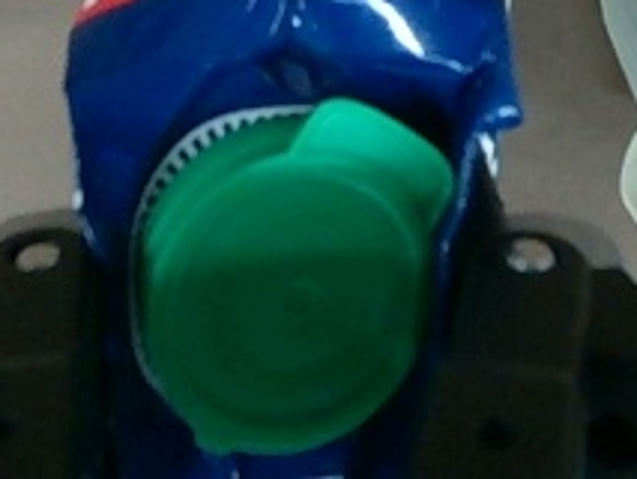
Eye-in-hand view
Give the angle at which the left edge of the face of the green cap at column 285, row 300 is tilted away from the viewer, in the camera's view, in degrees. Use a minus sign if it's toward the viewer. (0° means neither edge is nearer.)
2
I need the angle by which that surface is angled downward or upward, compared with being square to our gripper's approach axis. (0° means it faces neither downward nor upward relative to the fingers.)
4 degrees upward.
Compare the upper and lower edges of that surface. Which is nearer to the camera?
The upper edge.
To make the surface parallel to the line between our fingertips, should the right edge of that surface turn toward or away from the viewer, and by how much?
Turn it 3 degrees toward the viewer.
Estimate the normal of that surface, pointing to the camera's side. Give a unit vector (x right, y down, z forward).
x=0.00, y=0.38, z=-0.92
